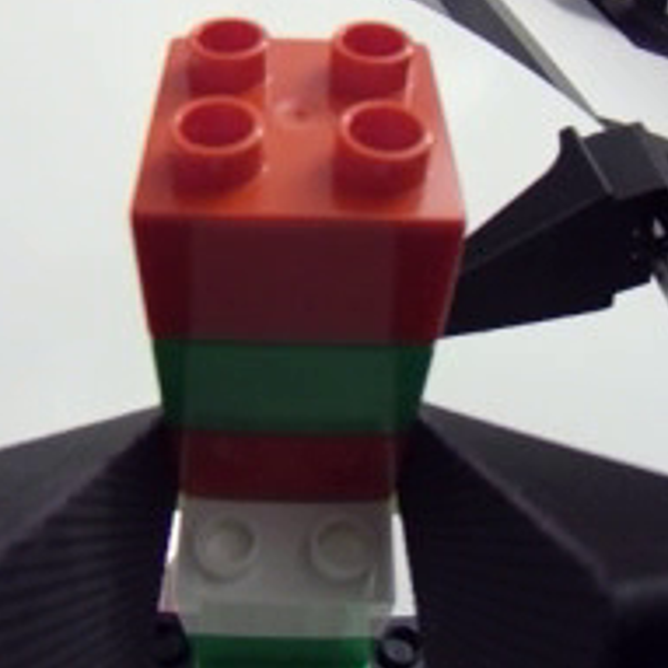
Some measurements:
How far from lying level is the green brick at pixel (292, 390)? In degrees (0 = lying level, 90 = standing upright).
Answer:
19 degrees
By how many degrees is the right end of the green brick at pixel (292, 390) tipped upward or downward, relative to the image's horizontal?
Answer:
2 degrees down
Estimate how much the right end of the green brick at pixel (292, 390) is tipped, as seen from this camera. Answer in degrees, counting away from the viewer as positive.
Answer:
2
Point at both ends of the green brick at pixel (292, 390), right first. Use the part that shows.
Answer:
(431, 393) and (153, 384)
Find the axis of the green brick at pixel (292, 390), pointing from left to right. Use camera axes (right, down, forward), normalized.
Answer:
x=1.00, y=0.03, z=0.08
